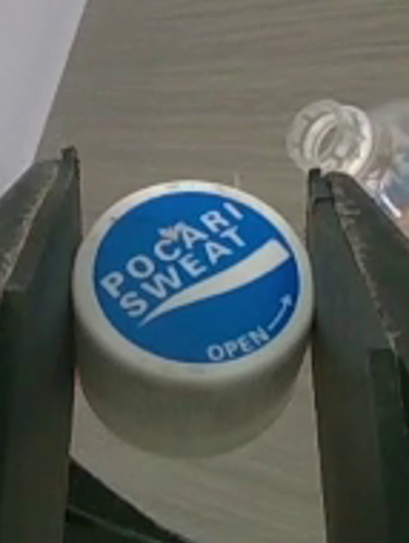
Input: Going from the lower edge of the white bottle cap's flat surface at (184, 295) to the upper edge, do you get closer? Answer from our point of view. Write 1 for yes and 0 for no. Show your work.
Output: Normal (right, down, forward): x=0.11, y=-0.58, z=-0.81
Result: 0
